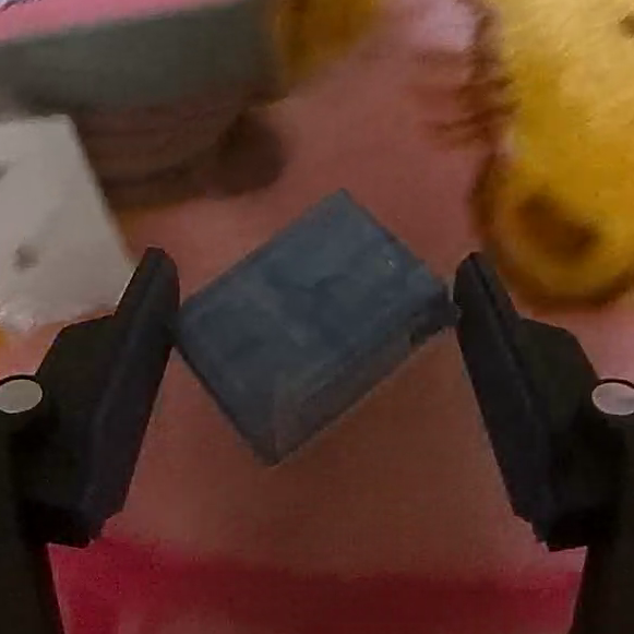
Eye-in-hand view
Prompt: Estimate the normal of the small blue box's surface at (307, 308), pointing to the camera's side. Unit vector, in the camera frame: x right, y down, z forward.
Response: (-0.13, -0.39, -0.91)

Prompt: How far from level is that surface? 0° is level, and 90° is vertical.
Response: 3°

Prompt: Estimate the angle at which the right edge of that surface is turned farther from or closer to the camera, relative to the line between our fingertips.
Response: closer to the camera by 8°

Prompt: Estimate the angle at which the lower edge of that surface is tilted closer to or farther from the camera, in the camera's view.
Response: closer to the camera by 24°

